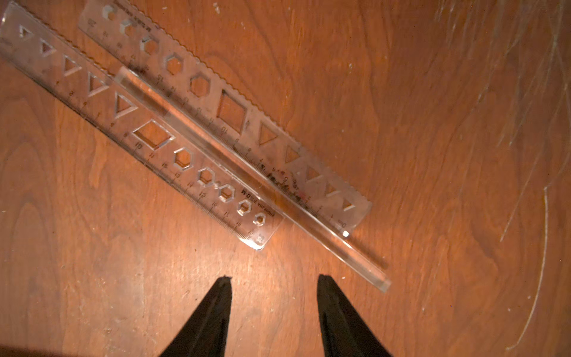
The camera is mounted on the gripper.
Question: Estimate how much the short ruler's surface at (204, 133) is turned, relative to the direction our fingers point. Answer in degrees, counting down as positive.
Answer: -20

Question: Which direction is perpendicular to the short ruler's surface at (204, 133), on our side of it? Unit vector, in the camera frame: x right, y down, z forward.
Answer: (0.06, 0.12, -0.99)

